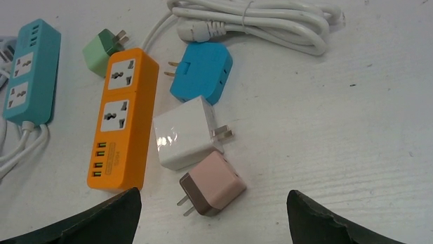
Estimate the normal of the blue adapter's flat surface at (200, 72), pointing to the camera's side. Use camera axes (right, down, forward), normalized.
[-0.41, -0.37, -0.83]

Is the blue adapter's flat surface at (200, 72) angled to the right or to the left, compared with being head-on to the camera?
to the left

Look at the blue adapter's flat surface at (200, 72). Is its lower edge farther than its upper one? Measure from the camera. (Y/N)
N

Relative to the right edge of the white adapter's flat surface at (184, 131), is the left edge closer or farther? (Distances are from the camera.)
farther

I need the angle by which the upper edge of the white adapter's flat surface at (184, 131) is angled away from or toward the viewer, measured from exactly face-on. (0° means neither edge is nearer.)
away from the viewer by 23°

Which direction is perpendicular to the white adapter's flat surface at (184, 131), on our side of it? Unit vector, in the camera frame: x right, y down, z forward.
[-0.37, -0.38, -0.85]

